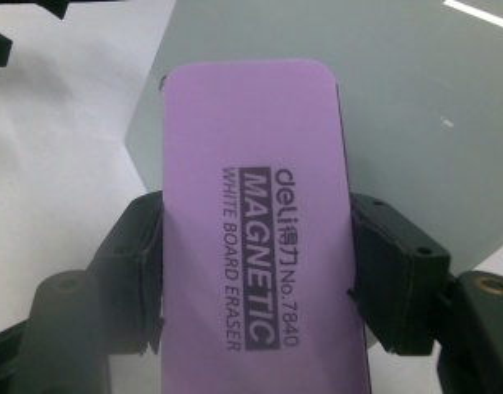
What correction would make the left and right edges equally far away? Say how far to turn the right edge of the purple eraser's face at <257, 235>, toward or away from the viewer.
Turn it toward the viewer by 4 degrees.
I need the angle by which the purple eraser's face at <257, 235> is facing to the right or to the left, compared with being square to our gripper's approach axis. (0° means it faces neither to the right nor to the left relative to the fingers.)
Left by 2 degrees.
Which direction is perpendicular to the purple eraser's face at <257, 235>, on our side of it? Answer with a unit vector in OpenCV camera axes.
[0.05, -0.12, -0.99]
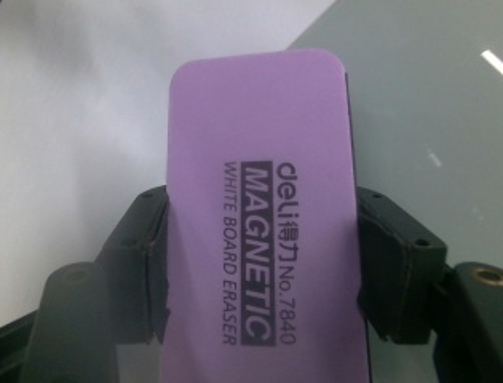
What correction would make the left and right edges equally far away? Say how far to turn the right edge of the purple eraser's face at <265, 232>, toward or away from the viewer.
Turn it away from the viewer by 4 degrees.
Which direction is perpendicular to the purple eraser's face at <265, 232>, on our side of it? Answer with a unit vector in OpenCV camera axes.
[-0.10, -0.21, -0.97]
